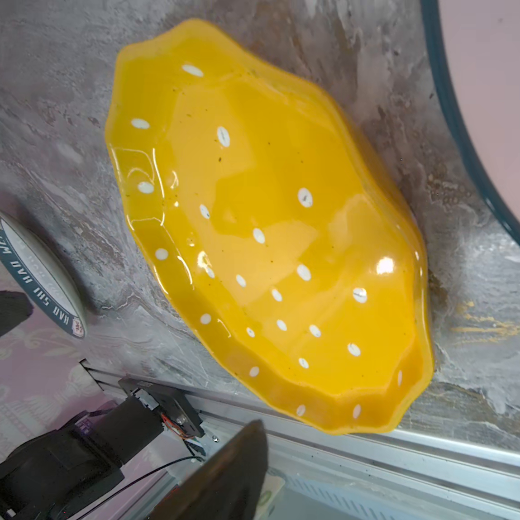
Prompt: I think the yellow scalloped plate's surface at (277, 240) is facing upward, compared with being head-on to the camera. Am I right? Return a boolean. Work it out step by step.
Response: Normal (right, down, forward): x=-0.73, y=0.46, z=-0.51
Result: False

